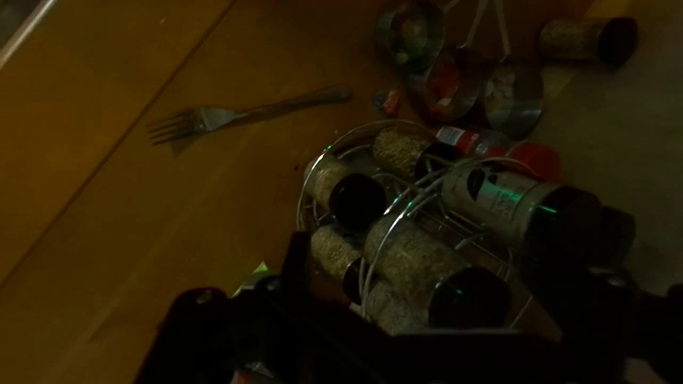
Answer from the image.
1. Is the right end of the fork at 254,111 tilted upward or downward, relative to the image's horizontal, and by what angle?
up by 11°
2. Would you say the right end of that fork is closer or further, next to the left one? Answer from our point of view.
further
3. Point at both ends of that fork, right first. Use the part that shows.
351,92 and 147,133
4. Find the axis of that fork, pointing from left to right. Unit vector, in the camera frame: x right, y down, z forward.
x=0.89, y=-0.27, z=0.37
